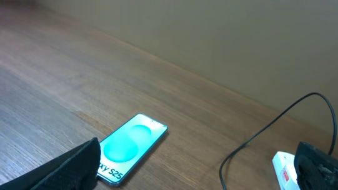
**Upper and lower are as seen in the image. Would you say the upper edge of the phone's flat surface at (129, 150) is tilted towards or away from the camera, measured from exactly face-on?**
away

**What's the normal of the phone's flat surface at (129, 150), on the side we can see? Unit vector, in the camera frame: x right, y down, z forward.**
x=0.20, y=-0.84, z=-0.50

